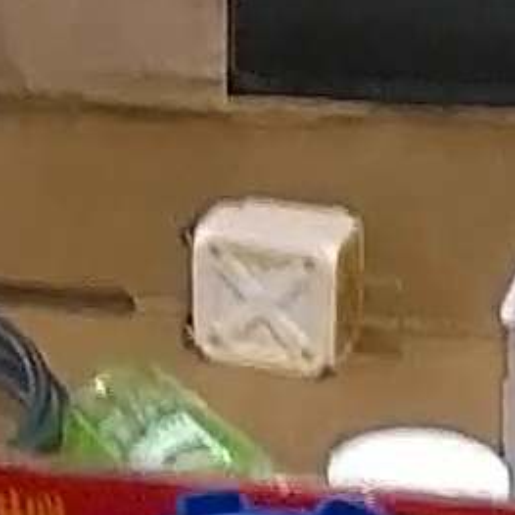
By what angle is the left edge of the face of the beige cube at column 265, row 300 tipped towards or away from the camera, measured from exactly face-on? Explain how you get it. Normal (right, down, forward): x=-0.30, y=0.34, z=-0.89
Result: away from the camera by 19 degrees
